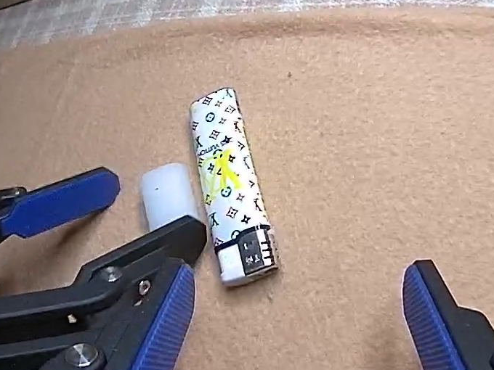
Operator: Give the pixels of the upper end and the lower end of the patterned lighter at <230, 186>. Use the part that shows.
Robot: <208, 91> and <254, 280>
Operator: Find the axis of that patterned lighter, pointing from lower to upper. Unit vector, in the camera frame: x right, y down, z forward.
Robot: (-0.23, -0.87, 0.44)
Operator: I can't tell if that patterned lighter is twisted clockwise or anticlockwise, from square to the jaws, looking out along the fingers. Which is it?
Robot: Anticlockwise
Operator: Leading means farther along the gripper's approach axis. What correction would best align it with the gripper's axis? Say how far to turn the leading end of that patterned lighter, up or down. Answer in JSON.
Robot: {"turn": "down", "degrees": 46}
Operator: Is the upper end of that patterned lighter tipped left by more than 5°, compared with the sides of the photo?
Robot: Yep
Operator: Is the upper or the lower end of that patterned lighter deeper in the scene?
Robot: Upper
